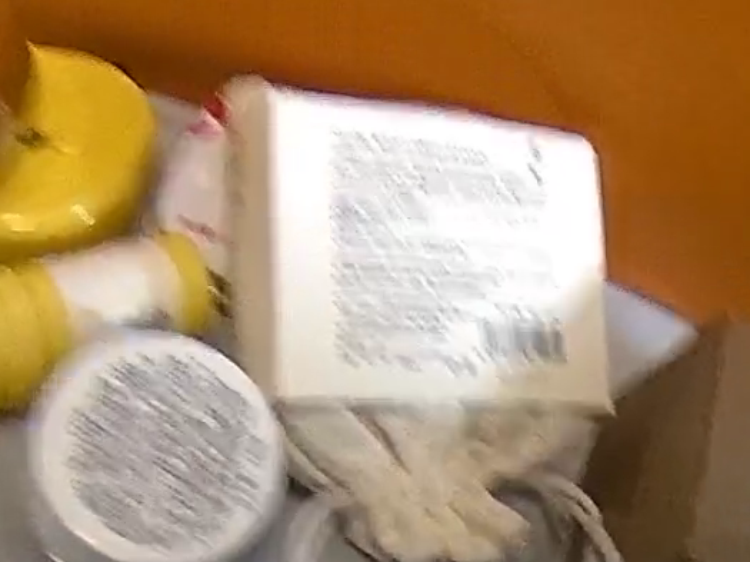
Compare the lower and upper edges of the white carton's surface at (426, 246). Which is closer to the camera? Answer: The lower edge
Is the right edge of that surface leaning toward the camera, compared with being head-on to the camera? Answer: No
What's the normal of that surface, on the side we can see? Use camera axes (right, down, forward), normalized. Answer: x=0.17, y=-0.29, z=-0.94
